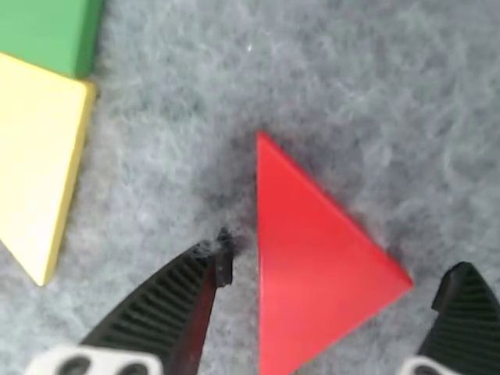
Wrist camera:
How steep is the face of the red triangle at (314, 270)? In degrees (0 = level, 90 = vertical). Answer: 2 degrees.
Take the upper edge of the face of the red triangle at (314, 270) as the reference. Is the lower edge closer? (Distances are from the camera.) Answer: No.
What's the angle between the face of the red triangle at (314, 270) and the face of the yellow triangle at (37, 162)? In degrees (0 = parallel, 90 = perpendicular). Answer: 5 degrees.
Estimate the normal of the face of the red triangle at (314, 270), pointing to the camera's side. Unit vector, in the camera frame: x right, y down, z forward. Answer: [-0.08, 0.38, -0.92]
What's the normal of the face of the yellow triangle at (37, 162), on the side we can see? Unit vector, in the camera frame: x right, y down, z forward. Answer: [0.00, 0.38, -0.93]
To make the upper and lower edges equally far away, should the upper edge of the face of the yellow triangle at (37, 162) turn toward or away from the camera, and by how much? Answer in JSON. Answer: {"turn": "away", "degrees": 21}
